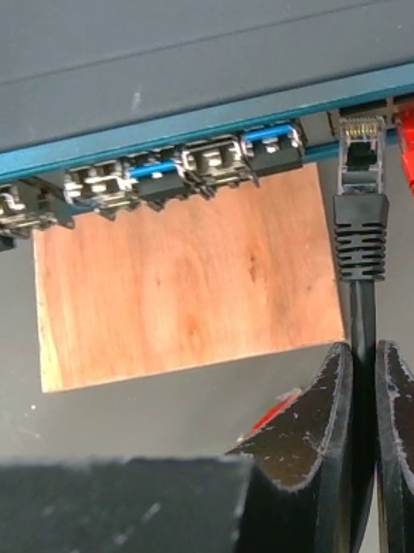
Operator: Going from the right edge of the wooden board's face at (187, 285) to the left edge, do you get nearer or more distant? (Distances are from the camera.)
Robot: More distant.
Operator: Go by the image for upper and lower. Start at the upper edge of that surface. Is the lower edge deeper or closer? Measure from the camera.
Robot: Closer.
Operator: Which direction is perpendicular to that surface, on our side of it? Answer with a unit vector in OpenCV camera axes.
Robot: (-0.28, -0.18, -0.94)
